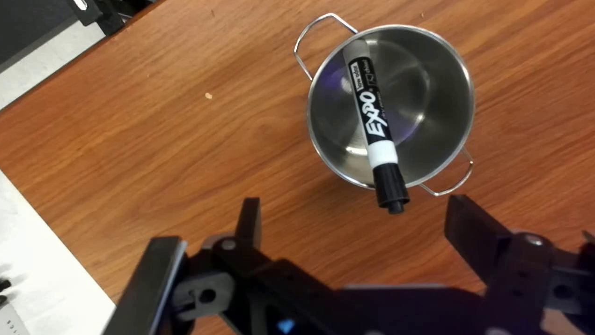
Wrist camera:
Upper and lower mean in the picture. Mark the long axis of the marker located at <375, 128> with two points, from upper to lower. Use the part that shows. <354, 40> and <396, 213>
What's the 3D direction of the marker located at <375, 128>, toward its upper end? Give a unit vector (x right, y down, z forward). (-0.15, -0.94, 0.32)
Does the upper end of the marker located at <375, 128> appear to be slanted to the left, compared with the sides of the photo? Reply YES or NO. YES
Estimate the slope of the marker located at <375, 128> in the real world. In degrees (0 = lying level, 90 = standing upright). 35 degrees
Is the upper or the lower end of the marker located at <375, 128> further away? The upper end
